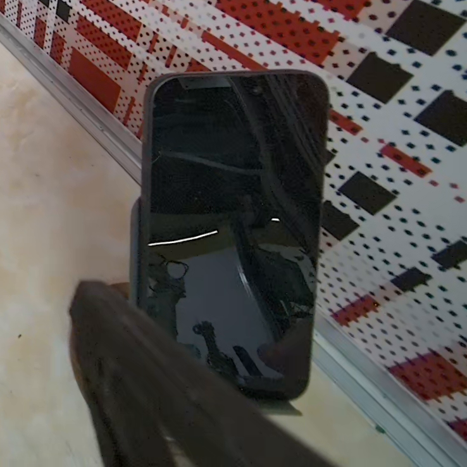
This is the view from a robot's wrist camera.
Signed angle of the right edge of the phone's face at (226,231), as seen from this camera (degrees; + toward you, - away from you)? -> -29
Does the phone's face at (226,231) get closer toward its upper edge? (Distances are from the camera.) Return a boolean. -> True
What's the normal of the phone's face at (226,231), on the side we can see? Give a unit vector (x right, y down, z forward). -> x=0.46, y=0.37, z=-0.80
